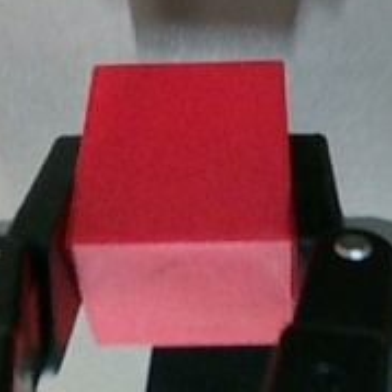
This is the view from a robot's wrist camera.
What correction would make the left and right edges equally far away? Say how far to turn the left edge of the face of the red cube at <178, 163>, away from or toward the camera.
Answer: Turn it 6 degrees toward the camera
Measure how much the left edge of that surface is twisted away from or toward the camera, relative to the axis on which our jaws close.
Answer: 1 degree away
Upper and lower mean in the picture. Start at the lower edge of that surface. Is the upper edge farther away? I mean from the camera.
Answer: Yes
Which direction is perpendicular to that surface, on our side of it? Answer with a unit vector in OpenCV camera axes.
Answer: [-0.07, -0.50, -0.86]
